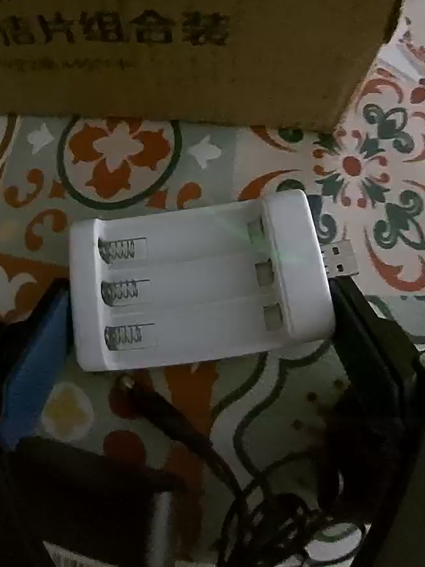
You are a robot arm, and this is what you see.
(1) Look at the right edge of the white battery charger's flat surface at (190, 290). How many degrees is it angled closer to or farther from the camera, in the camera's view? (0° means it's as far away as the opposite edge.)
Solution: 4° closer to the camera
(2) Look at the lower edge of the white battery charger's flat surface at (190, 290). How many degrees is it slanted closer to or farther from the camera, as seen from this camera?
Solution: 8° closer to the camera
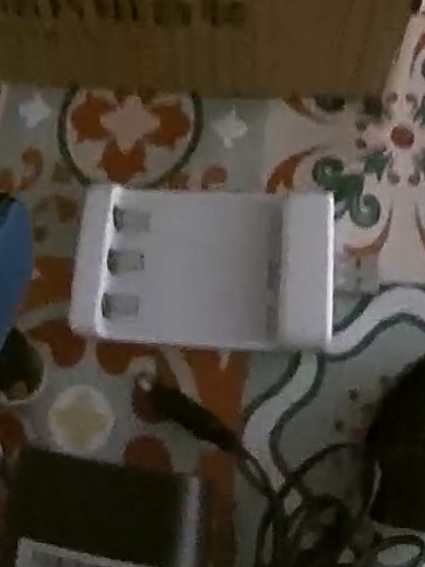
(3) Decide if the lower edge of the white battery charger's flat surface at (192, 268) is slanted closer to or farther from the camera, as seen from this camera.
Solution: closer to the camera
